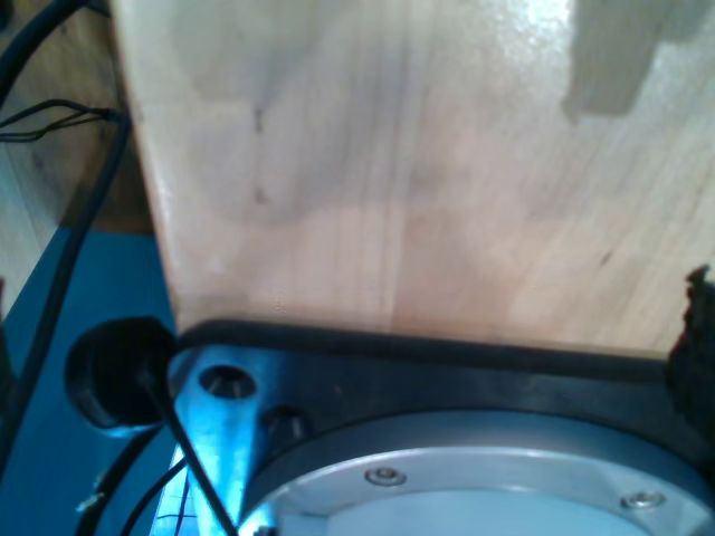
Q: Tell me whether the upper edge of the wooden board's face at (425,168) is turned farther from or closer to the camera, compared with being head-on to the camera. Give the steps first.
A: Normal (right, down, forward): [-0.06, 0.70, -0.72]
Result: closer to the camera
